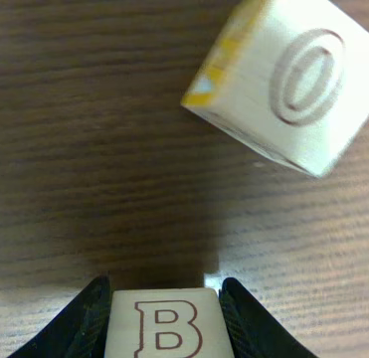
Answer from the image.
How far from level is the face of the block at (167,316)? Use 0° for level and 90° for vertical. 81 degrees
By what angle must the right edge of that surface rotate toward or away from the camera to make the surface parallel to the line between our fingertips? 0 degrees
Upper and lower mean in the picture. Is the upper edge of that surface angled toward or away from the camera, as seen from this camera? away from the camera
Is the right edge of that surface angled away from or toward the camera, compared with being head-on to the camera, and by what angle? 1 degree away from the camera
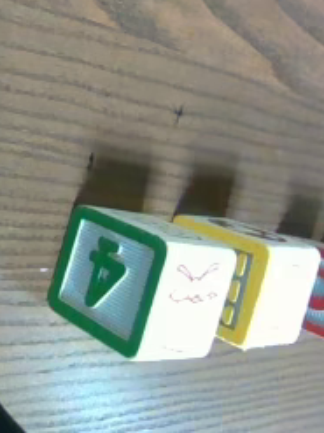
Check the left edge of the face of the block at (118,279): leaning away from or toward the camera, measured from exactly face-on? away from the camera
